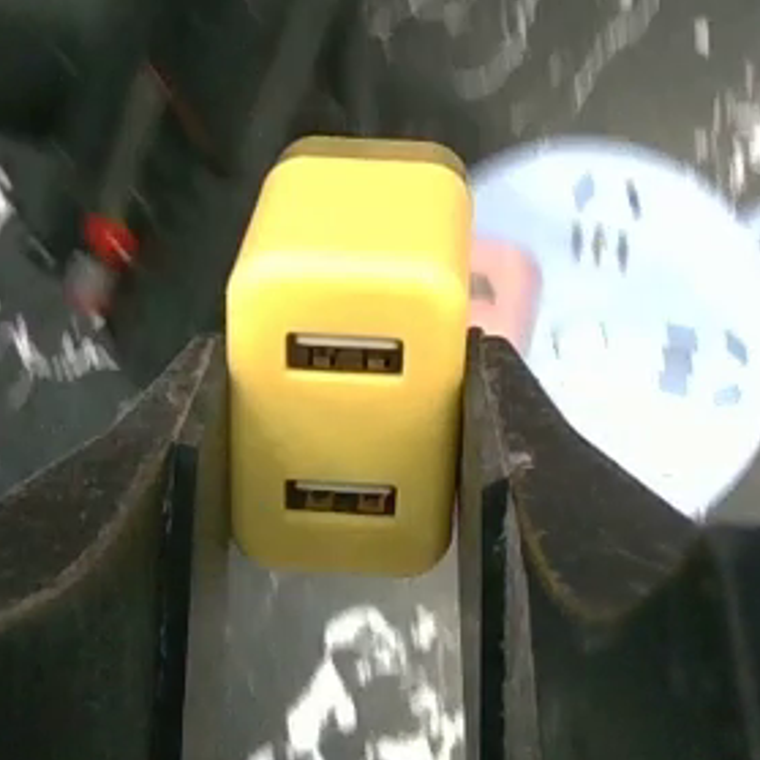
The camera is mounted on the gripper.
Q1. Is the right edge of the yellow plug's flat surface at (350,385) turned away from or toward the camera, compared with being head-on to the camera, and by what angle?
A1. 8 degrees toward

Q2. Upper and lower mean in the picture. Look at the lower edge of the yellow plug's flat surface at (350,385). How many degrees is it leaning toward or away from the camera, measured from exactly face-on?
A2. 29 degrees away

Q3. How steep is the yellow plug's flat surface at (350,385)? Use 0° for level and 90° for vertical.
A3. 26 degrees

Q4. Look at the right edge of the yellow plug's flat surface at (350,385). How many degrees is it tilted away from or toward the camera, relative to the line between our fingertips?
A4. 5 degrees toward

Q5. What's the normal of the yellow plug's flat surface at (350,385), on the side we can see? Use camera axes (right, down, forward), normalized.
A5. (-0.10, 0.47, -0.88)

